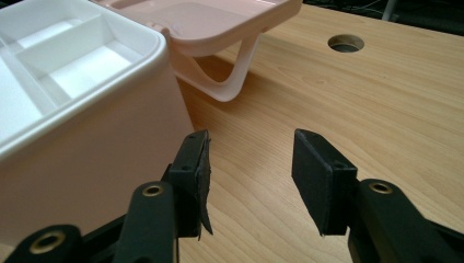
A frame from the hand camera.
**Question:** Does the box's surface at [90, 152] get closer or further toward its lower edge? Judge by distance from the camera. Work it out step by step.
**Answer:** Normal (right, down, forward): [0.72, 0.50, -0.48]
Result: Further.

